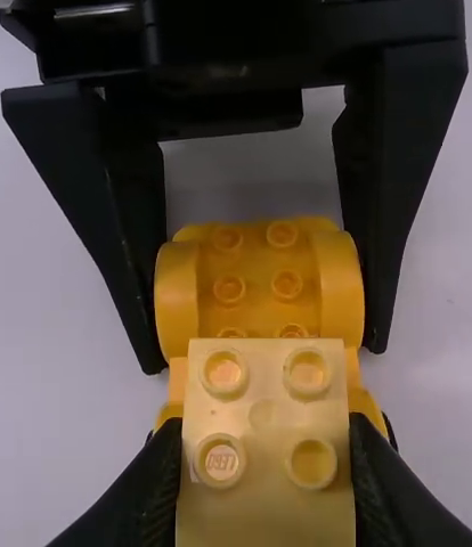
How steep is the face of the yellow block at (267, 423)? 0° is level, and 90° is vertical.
1°
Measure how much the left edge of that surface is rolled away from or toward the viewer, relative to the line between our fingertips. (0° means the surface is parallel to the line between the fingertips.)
0°
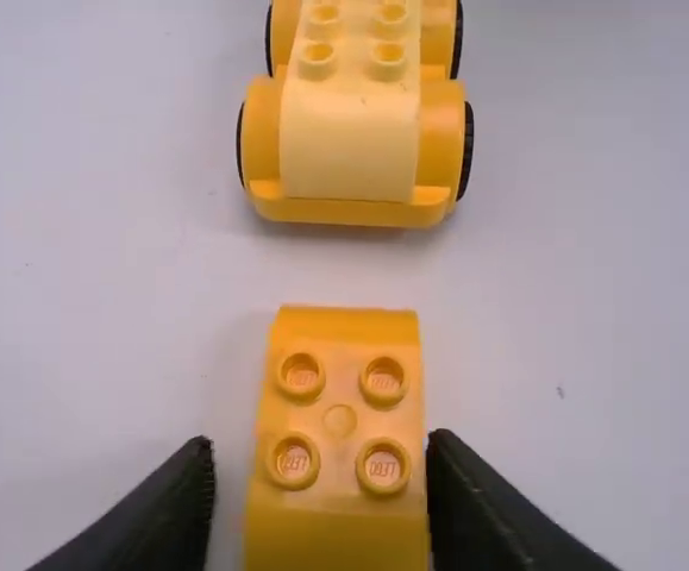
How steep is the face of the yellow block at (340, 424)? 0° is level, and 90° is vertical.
1°
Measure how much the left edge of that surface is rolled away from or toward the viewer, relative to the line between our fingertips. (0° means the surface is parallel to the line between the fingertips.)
away by 4°
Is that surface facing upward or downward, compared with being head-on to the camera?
up
